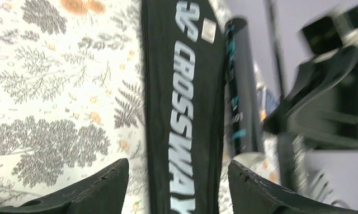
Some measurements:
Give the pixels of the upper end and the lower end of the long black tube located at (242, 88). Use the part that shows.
(234, 17) and (250, 153)
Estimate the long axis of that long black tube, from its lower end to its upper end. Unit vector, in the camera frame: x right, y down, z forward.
(0.03, -0.85, 0.53)
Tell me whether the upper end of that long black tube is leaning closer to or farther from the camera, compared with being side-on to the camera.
Farther from the camera
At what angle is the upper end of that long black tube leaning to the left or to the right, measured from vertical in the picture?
7° to the left
